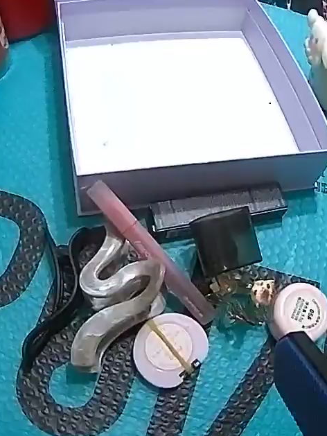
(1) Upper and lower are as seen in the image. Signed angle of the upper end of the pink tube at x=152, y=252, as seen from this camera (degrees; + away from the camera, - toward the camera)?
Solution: -7
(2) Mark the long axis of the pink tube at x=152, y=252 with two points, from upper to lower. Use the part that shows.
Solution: x=91, y=185 and x=212, y=319
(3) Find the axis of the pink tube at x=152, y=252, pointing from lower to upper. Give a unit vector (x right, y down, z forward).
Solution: [-0.67, -0.74, -0.08]
